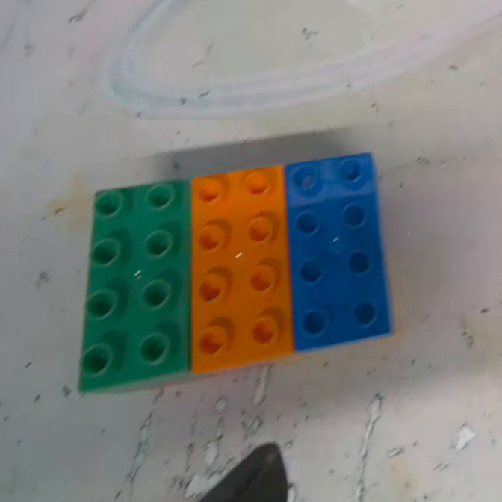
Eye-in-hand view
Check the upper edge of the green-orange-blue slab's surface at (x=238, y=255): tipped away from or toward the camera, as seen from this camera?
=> Away from the camera
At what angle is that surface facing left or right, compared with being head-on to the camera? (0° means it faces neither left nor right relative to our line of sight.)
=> 22 deg left
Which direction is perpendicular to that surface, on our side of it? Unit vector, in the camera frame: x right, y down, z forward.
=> x=-0.34, y=-0.23, z=-0.91
